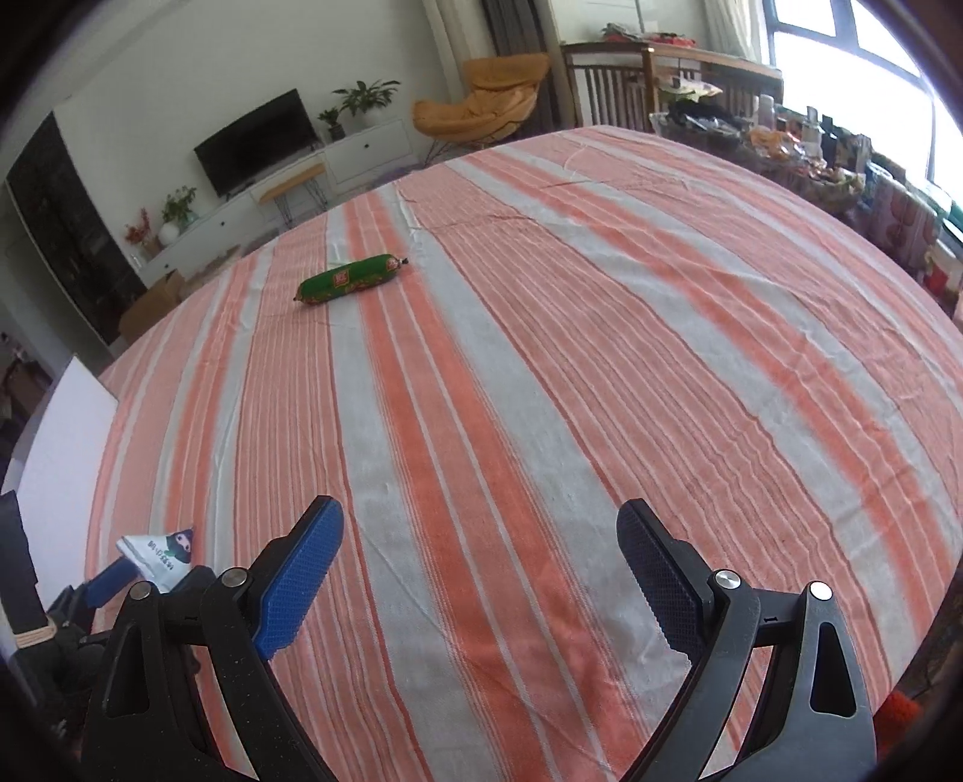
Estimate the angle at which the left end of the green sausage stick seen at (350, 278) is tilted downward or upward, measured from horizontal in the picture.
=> down by 18°
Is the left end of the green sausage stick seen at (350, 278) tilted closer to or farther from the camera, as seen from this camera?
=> farther
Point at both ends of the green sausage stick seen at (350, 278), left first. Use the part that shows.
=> (294, 297) and (407, 260)
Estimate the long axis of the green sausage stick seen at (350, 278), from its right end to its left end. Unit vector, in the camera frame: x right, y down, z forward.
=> x=-0.98, y=0.20, z=0.09
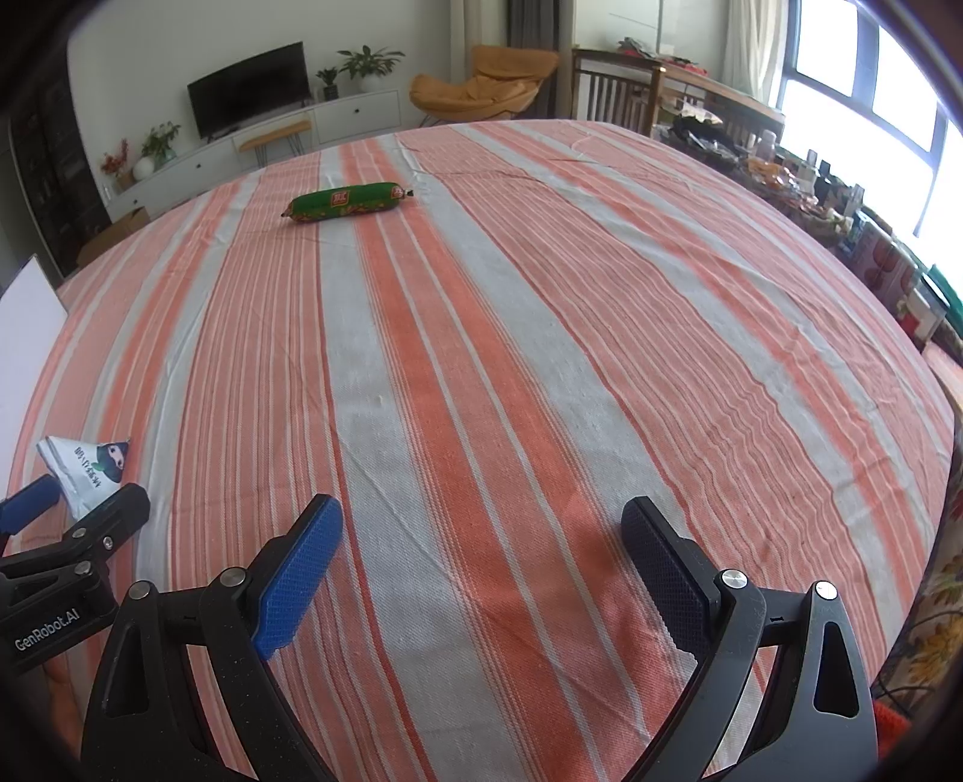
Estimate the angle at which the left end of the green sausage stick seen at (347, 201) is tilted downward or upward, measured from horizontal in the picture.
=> down by 9°
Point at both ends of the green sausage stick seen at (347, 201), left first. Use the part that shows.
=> (281, 214) and (413, 192)
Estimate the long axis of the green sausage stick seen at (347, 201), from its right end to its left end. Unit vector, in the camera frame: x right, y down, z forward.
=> x=-1.00, y=0.06, z=-0.06
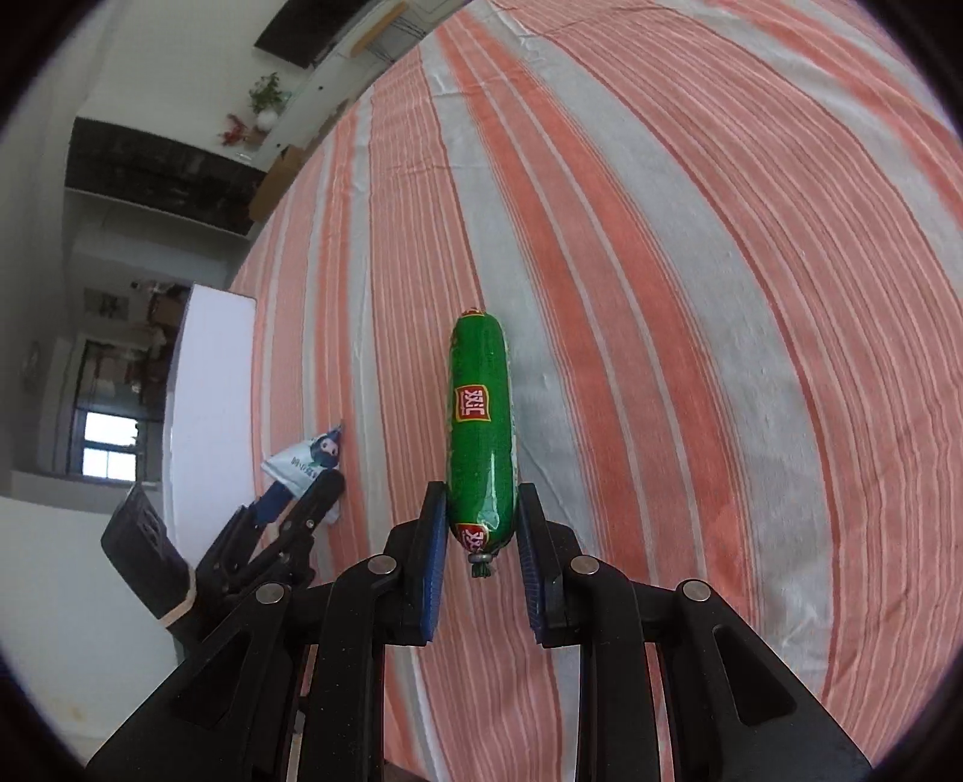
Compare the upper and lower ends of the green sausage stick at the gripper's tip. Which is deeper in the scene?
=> upper
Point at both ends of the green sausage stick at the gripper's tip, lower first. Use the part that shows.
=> (485, 576) and (476, 309)
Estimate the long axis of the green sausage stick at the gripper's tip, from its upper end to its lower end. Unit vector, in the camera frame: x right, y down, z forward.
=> x=0.03, y=0.87, z=-0.49
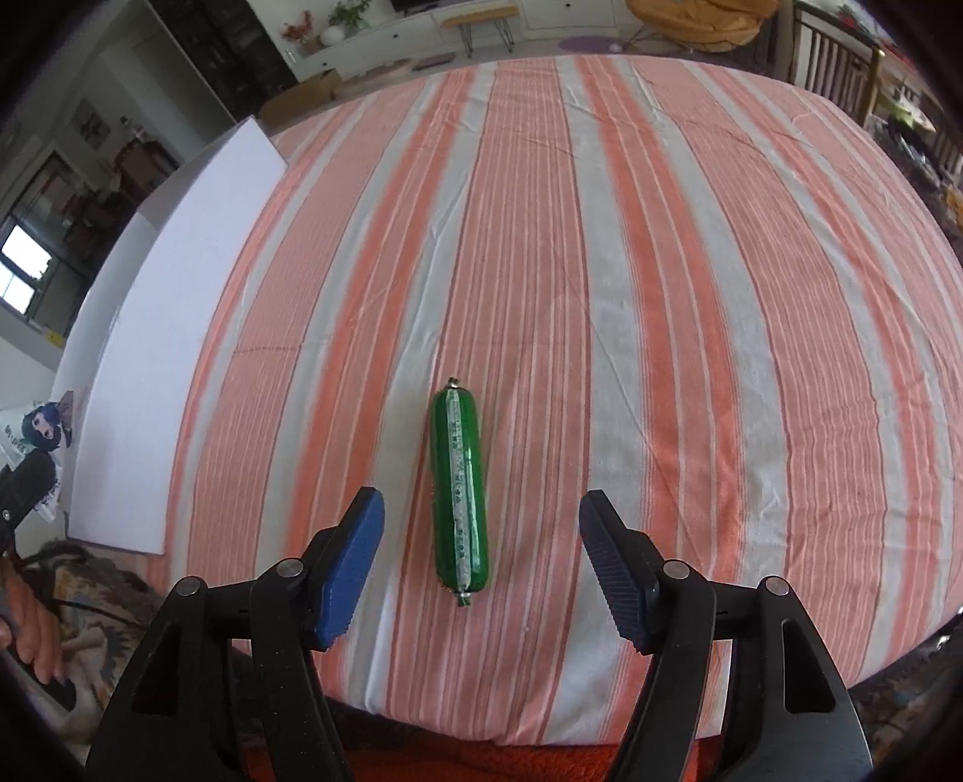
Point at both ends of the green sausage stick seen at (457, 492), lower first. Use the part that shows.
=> (465, 605) and (451, 378)
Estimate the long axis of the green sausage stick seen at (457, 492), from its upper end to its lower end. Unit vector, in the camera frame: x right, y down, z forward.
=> x=0.07, y=0.92, z=-0.37
